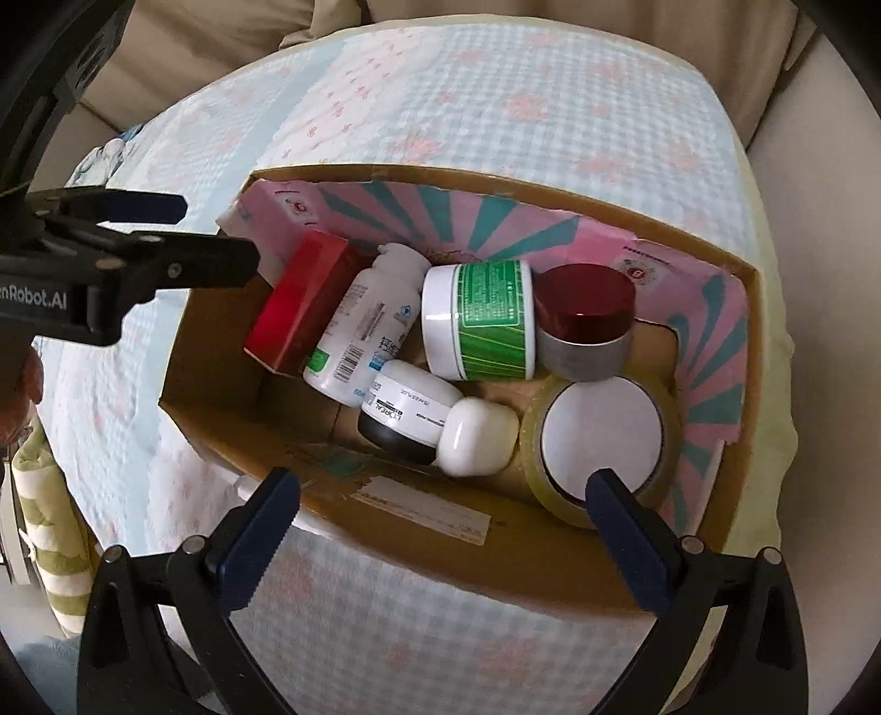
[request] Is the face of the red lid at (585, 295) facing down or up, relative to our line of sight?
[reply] up
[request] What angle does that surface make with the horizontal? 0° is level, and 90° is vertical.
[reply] 22 degrees
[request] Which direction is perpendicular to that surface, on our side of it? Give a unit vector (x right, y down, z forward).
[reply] x=-0.25, y=-0.56, z=-0.79
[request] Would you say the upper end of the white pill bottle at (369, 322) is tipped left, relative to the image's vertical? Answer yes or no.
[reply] no
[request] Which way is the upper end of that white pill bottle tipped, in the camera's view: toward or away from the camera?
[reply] away from the camera
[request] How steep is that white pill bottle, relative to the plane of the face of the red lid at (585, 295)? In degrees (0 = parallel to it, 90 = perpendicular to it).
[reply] 12 degrees
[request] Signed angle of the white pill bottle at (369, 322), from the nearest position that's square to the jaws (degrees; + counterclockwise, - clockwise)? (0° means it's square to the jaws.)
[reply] -29
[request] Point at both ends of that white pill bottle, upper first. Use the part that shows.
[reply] (414, 249) and (328, 396)
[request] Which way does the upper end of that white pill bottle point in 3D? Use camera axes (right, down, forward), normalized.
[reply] x=0.46, y=-0.87, z=0.20
